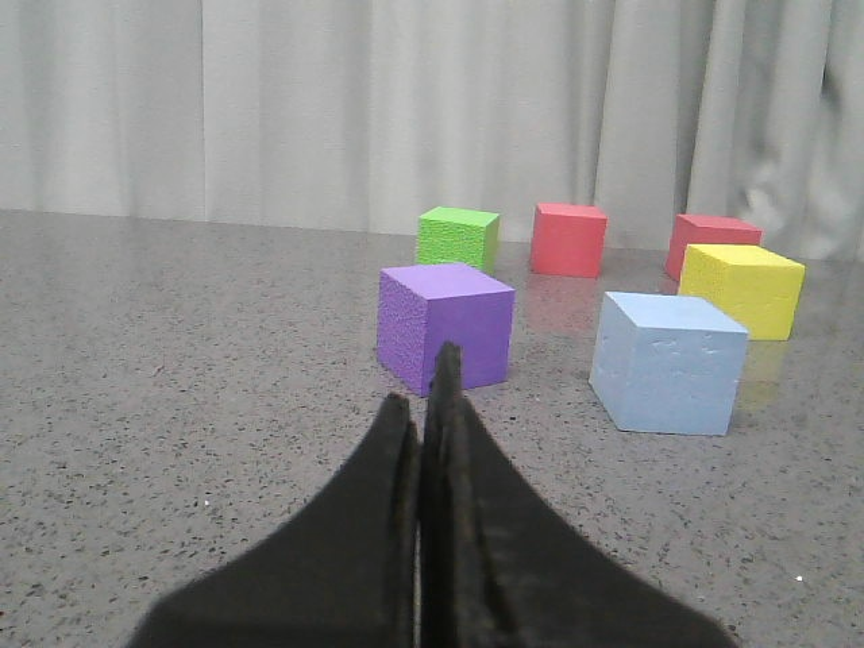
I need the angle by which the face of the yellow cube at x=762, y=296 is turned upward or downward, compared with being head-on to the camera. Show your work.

Normal (right, down, forward): x=0.14, y=0.36, z=-0.92
Result: down by 23°

